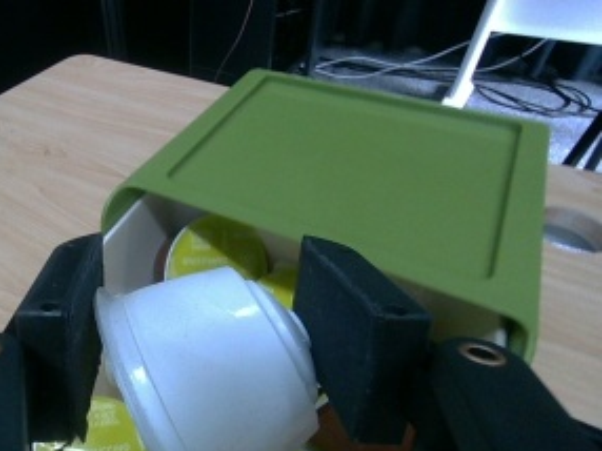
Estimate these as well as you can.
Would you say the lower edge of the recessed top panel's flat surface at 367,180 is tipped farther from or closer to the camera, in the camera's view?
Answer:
Closer.
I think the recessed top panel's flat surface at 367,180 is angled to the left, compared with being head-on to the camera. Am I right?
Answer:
No.
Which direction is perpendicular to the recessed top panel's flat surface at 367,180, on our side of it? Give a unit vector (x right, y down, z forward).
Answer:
x=0.14, y=-0.77, z=-0.62
